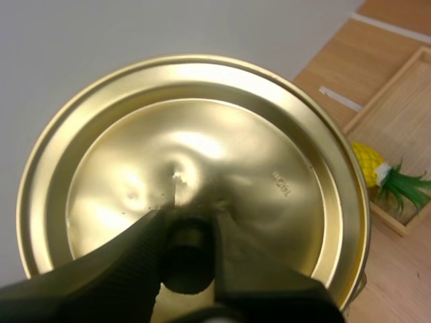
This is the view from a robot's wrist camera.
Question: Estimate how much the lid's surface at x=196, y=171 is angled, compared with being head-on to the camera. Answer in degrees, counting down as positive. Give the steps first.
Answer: Normal (right, down, forward): x=-0.01, y=0.12, z=-0.99
Result: 9

